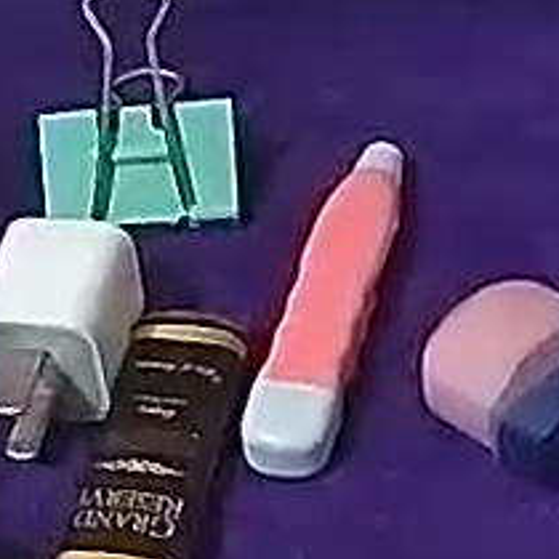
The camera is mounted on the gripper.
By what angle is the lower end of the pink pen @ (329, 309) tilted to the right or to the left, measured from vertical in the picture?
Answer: 19 degrees left
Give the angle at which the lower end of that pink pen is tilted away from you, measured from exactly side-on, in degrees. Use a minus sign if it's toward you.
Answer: -44
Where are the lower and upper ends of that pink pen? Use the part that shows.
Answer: (271, 478) and (388, 141)
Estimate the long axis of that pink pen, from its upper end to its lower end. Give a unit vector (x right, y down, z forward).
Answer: [-0.25, 0.68, -0.69]
